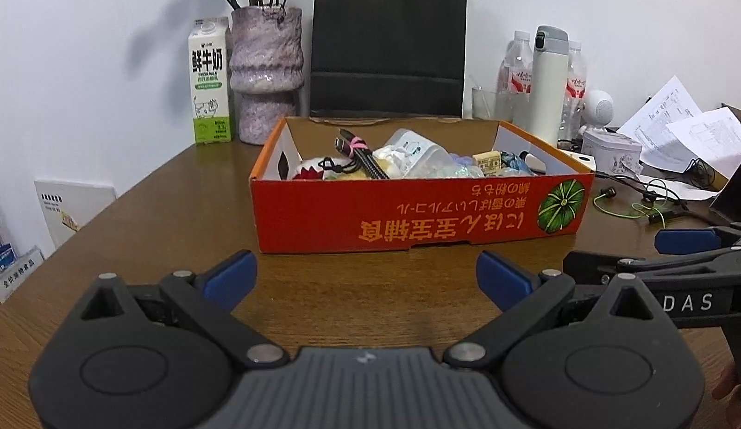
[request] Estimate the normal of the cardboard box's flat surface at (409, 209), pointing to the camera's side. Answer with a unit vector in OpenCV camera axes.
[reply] x=0.12, y=0.53, z=-0.84
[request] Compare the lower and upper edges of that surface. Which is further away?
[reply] Lower.
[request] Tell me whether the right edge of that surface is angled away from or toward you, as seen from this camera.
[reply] Away.
